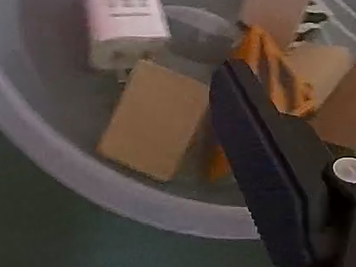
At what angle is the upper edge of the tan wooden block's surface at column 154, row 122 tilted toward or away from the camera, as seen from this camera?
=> toward by 17 degrees
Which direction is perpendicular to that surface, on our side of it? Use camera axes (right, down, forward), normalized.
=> x=-0.02, y=0.31, z=-0.95
